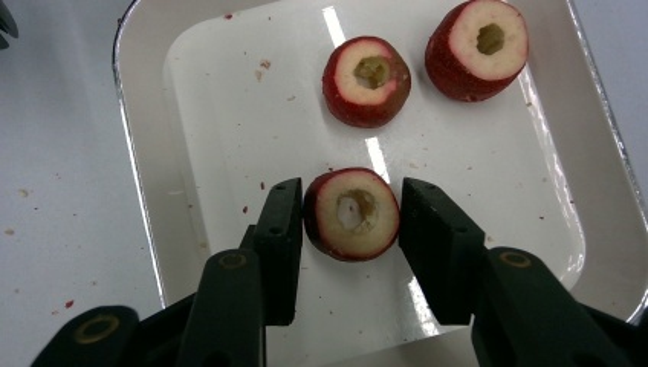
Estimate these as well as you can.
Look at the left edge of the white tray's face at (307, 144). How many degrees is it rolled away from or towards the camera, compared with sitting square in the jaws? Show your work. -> Normal (right, down, forward): x=-0.03, y=-0.09, z=-1.00
Line between the fingertips: x=1.00, y=0.01, z=0.01
Result: away by 2°
